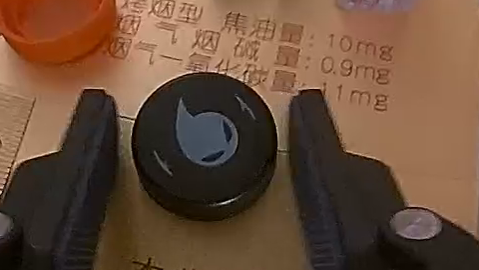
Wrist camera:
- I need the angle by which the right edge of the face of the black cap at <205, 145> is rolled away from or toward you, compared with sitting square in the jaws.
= 1° toward me
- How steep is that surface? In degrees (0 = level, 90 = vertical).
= 7°
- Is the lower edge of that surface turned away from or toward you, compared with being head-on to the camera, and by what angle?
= 15° toward me
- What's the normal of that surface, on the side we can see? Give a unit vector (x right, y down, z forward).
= (0.04, -0.27, -0.96)
